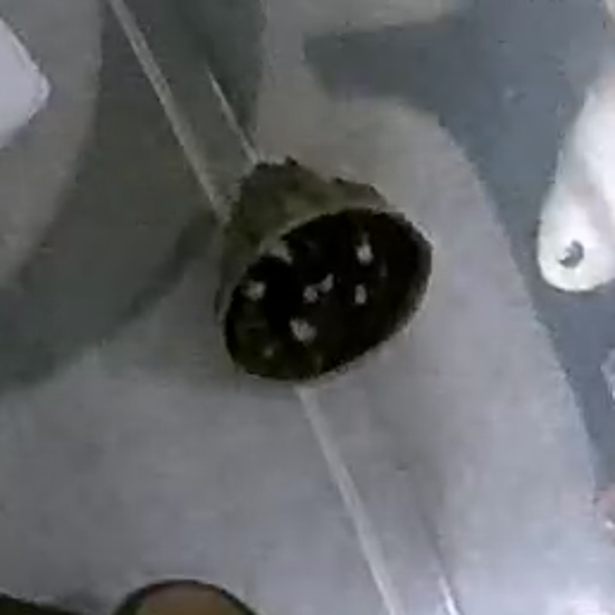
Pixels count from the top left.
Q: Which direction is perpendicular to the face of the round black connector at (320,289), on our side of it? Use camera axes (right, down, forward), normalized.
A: (0.24, 0.60, -0.76)
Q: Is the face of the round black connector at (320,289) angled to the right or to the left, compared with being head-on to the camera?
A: right
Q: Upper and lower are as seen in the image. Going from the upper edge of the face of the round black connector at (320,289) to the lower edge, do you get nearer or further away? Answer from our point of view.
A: further away
